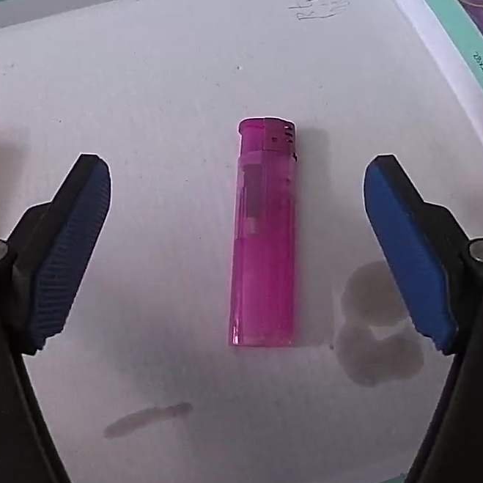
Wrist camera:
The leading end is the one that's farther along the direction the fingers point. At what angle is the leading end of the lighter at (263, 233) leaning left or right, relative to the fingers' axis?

Right by 2 degrees.

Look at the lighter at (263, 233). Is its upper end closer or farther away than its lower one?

Farther away.

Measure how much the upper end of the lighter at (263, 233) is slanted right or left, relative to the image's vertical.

0 degrees.

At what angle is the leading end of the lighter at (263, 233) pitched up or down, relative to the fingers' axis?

Up by 36 degrees.

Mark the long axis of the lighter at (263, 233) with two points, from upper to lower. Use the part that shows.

(263, 117) and (262, 347)

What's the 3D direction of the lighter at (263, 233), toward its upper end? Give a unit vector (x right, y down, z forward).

x=0.02, y=-0.97, z=0.24

